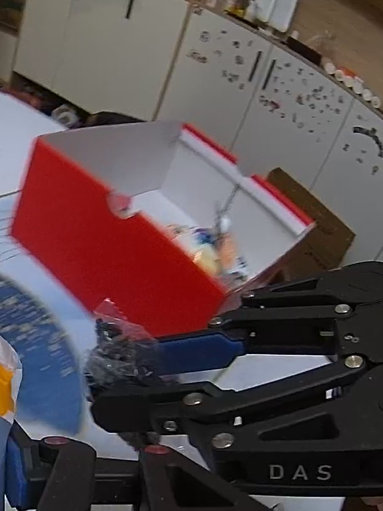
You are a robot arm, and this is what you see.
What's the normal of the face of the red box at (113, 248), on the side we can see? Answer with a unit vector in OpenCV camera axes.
(-0.46, 0.24, -0.85)
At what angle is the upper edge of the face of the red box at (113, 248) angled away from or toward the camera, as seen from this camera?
18 deg toward the camera
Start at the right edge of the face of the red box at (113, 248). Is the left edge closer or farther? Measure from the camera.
Farther
